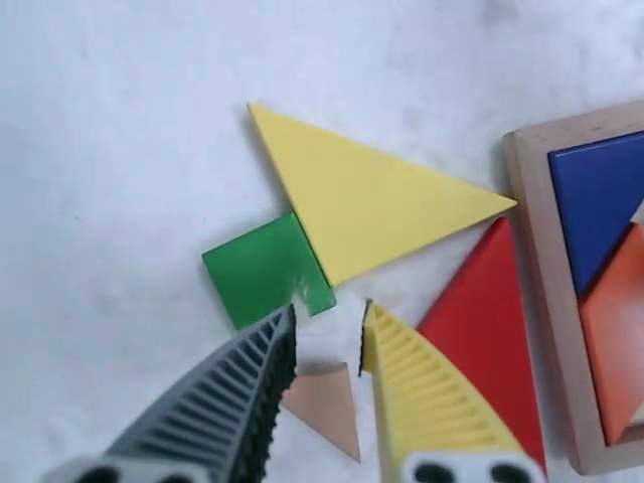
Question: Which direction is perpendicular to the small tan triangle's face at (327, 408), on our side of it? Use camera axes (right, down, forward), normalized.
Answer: x=0.01, y=0.05, z=-1.00

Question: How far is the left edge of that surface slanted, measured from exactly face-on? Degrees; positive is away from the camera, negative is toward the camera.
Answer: -2

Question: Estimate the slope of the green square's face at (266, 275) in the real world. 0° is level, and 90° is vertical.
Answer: 2 degrees

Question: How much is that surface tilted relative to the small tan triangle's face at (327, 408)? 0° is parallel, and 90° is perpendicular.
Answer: 3 degrees

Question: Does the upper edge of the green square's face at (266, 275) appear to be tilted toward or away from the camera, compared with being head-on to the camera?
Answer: toward

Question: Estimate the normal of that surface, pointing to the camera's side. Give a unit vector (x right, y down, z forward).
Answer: x=-0.02, y=0.07, z=-1.00

